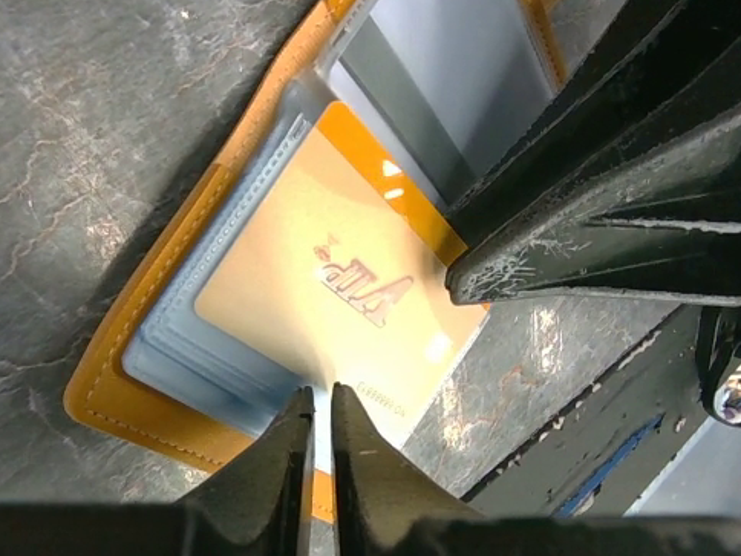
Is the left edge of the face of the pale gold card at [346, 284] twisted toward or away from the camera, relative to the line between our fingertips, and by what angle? 34 degrees toward
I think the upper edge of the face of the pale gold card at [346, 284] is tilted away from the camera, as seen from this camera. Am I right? no
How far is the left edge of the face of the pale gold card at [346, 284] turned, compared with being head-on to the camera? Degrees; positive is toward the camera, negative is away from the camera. 39
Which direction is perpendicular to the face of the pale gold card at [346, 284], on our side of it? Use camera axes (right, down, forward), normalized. (0.62, 0.32, -0.72)
